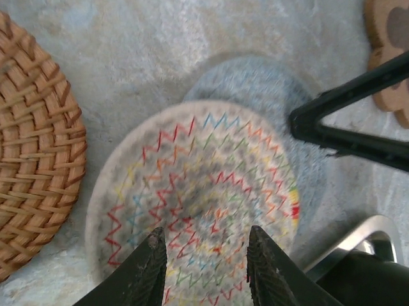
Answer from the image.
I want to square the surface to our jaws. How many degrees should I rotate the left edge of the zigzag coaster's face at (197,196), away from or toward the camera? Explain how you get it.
Normal (right, down, forward): (0.48, 0.06, -0.87)
Line between the fingertips: (1.00, -0.01, -0.01)
Result: turn it away from the camera by 29 degrees

